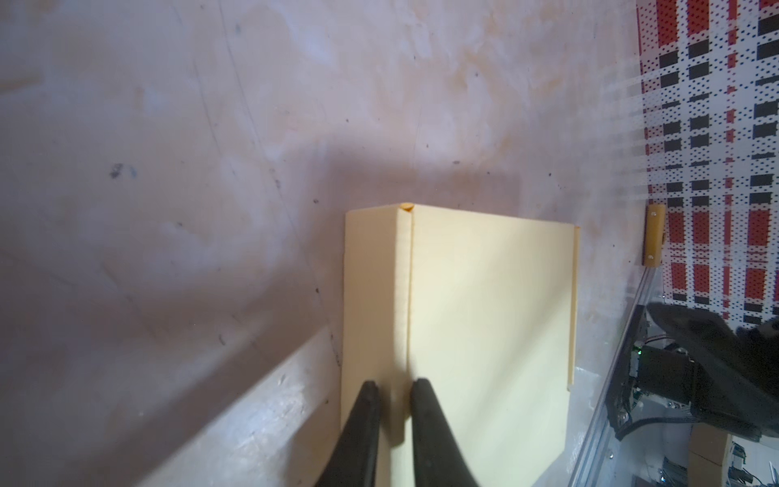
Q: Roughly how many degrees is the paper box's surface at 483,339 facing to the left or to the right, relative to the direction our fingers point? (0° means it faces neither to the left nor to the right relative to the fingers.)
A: 39 degrees right
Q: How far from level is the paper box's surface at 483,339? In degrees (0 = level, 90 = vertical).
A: 1 degree
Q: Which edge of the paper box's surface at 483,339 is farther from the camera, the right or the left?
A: Right
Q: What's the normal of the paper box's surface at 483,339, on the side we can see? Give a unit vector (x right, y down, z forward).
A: x=0.59, y=0.06, z=-0.80
